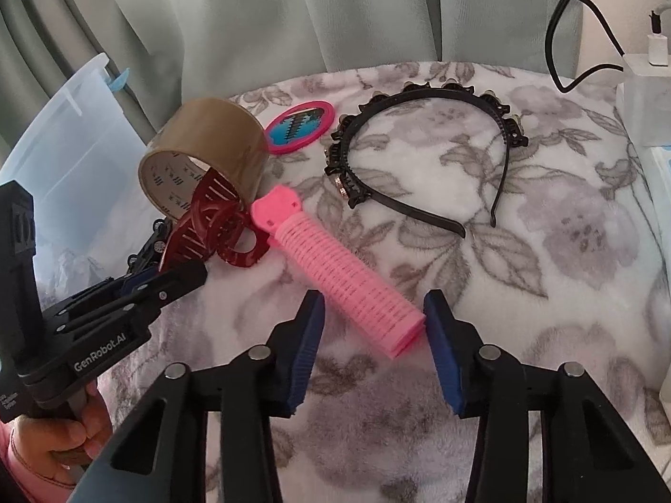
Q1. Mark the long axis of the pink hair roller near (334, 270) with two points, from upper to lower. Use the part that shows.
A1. (262, 194) and (410, 342)

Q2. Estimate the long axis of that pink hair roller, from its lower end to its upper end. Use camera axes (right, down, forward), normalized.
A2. (-0.61, -0.58, 0.53)

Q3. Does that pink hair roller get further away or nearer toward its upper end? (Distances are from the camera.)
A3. further away

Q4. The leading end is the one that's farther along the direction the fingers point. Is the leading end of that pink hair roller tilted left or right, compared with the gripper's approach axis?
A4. left

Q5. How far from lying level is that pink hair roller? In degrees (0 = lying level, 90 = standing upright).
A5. 5 degrees

